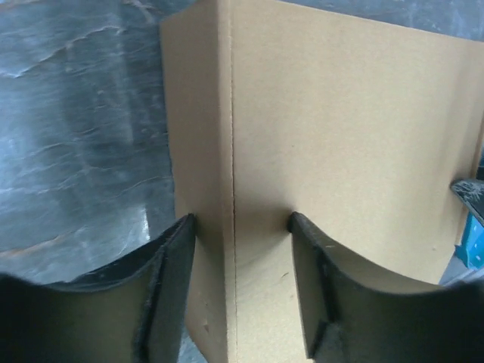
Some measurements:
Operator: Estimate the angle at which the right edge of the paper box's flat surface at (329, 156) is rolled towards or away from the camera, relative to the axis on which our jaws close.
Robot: 35° away from the camera
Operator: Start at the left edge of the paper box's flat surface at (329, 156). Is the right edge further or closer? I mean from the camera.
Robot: Further
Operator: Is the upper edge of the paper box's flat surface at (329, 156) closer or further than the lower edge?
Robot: Closer
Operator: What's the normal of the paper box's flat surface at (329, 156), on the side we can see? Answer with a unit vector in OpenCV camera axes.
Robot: [0.56, 0.25, -0.79]
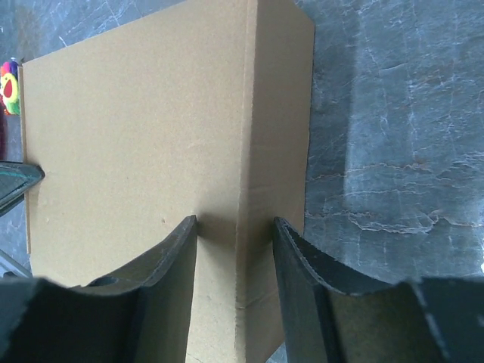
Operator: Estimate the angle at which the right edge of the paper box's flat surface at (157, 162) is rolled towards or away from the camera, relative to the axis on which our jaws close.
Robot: 36° towards the camera
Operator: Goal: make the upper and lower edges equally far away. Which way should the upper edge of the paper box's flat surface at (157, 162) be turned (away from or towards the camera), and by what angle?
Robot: Turn it 1° away from the camera
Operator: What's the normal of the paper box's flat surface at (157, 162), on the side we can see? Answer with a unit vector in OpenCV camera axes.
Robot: [-0.59, 0.06, -0.81]
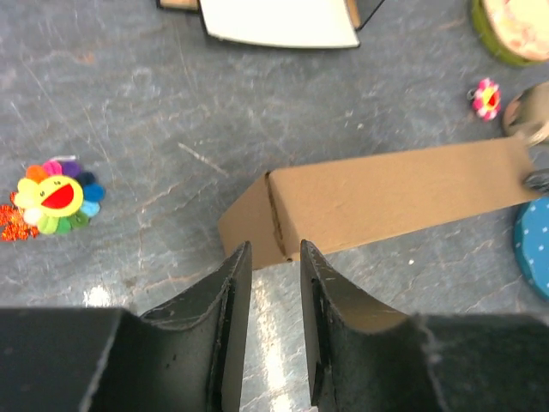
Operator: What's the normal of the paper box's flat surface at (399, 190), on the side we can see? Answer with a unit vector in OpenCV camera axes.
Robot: [0.32, -0.29, -0.90]
